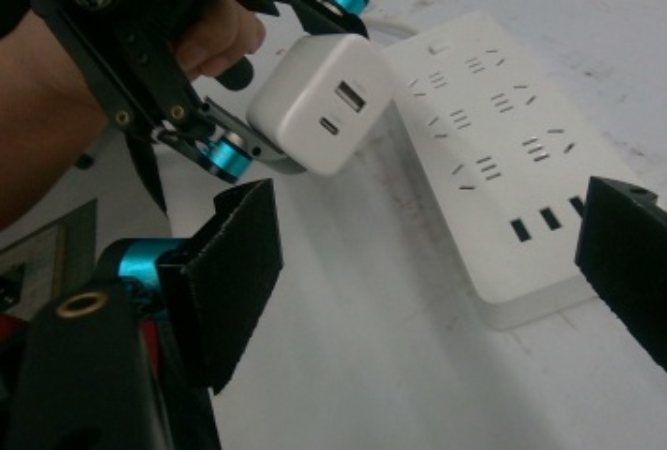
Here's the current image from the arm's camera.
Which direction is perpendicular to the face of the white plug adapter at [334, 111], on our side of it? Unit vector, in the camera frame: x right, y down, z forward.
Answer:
[0.32, 0.31, -0.90]
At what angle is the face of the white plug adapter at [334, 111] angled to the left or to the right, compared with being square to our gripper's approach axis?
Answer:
27 deg right
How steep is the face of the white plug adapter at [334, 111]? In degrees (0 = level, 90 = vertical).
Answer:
69 deg
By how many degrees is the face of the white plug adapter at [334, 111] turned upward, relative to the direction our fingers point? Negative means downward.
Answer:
-2
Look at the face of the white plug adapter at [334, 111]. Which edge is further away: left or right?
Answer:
Right
